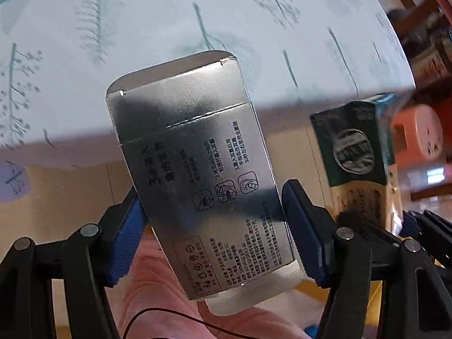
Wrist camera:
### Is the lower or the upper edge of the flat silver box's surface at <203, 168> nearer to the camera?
Upper.

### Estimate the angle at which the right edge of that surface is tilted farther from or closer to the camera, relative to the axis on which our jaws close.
Farther by 7°.

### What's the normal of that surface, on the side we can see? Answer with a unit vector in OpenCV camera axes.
(0.18, 0.20, -0.96)

